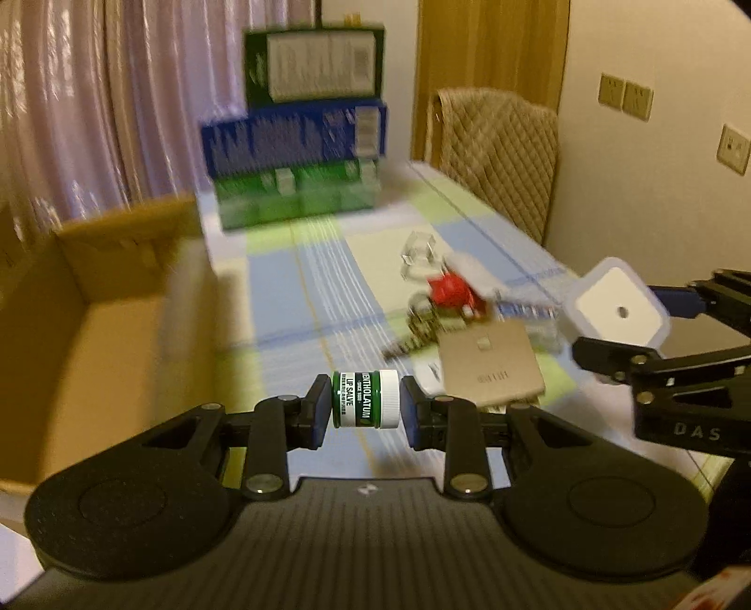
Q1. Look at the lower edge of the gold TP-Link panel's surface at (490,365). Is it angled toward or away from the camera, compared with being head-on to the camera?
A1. toward the camera

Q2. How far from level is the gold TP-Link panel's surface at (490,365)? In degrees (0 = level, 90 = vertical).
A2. 17°

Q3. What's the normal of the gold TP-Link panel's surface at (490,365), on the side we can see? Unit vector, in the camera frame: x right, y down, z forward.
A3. x=-0.24, y=-0.69, z=-0.68

